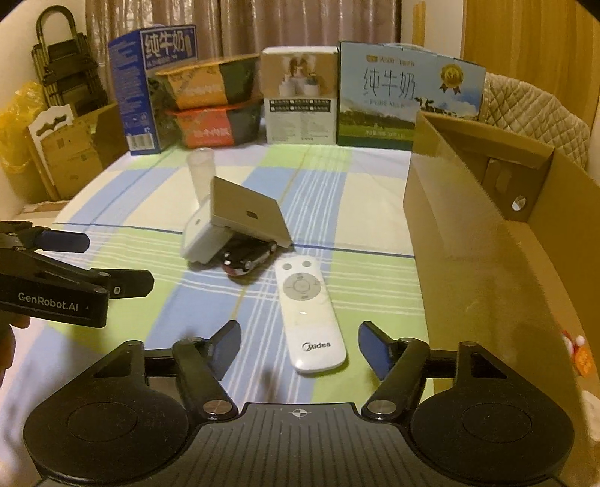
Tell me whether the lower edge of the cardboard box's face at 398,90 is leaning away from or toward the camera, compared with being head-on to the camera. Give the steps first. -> Normal (right, down, forward): [-0.07, 0.65, -0.76]
Result: away
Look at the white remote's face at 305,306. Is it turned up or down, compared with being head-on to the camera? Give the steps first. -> Normal (right, down, forward): [-0.05, -0.76, -0.64]
Result: up
